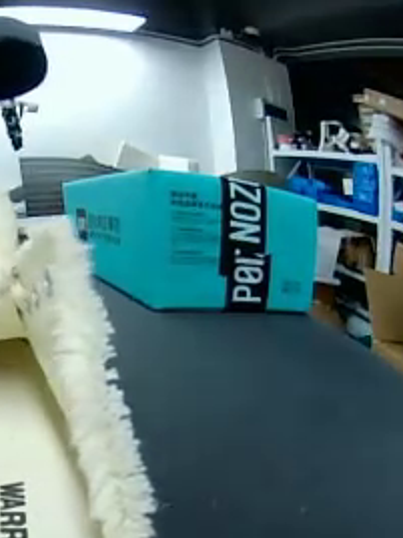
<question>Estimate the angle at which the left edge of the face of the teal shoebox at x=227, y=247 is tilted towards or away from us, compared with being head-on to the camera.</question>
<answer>towards by 34 degrees</answer>
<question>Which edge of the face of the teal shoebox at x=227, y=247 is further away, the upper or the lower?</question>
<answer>lower</answer>
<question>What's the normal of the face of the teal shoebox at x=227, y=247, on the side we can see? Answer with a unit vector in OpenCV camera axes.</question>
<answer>[0.50, 0.19, -0.85]</answer>
